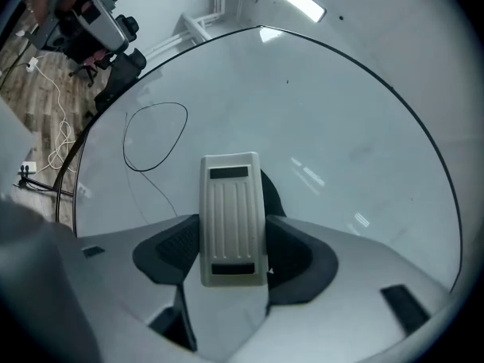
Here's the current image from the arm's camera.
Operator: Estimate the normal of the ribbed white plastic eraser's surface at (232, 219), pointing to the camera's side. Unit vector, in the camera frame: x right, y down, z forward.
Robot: x=-0.06, y=-0.24, z=-0.97
